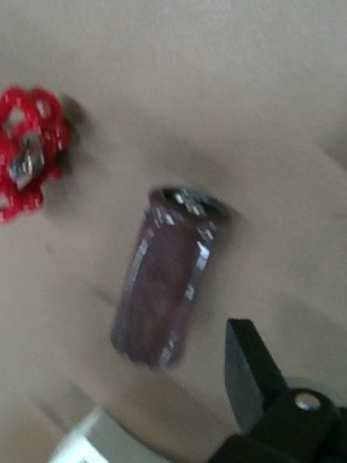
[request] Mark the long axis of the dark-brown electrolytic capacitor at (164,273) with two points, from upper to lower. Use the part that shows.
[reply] (191,189) and (136,362)
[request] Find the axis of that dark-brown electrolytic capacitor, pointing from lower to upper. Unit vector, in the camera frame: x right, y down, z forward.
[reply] x=0.29, y=-0.90, z=-0.31
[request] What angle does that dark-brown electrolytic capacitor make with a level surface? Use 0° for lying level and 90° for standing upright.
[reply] 3 degrees
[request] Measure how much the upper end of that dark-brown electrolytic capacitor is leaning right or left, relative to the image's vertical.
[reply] right by 18 degrees
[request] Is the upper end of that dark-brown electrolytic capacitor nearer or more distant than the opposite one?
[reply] nearer
